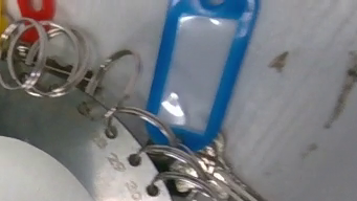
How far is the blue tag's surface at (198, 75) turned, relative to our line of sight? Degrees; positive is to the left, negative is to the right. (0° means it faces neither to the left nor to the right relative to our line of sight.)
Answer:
19
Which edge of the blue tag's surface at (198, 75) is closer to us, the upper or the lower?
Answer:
upper
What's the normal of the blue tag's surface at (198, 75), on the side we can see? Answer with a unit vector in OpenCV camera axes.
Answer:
[-0.35, 0.21, -0.91]
